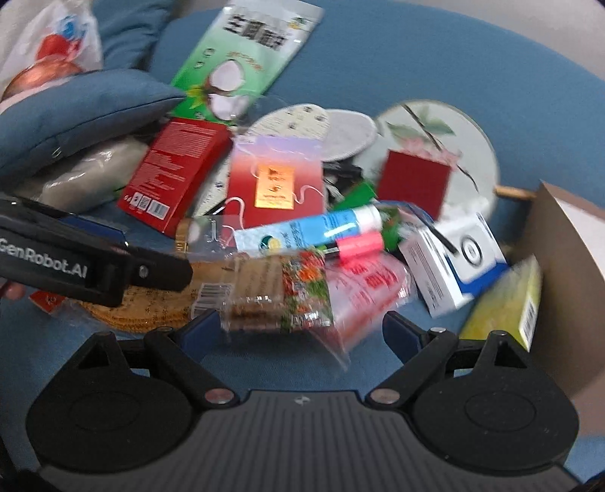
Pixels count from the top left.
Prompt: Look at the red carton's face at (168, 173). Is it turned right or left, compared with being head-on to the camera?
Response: left

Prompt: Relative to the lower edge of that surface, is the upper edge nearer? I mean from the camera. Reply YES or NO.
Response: NO

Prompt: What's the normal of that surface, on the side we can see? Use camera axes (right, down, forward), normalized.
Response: [-0.18, -0.27, -0.94]

